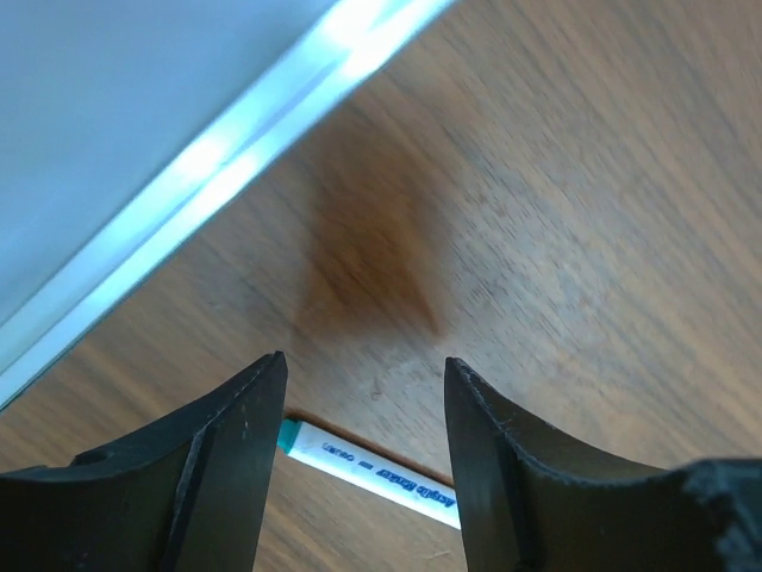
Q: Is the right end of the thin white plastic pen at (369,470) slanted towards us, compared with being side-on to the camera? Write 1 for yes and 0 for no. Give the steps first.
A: Ends: right (464,512); left (278,430)
Axis, left to right (right, down, forward): [0.88, 0.45, 0.14]
Result: 0
